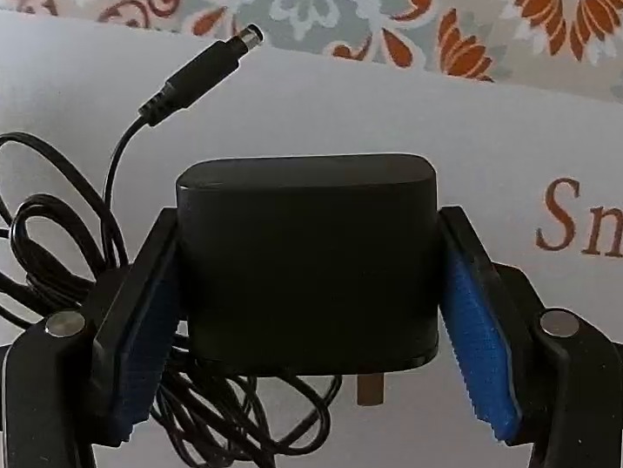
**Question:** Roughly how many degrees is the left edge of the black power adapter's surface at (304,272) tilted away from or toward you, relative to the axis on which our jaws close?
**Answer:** 3 degrees away

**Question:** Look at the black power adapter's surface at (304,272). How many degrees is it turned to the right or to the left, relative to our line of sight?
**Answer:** 4 degrees left

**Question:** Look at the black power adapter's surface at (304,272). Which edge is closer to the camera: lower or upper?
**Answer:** upper

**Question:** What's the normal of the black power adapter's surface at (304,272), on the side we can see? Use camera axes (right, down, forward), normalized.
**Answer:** (-0.05, 0.14, -0.99)

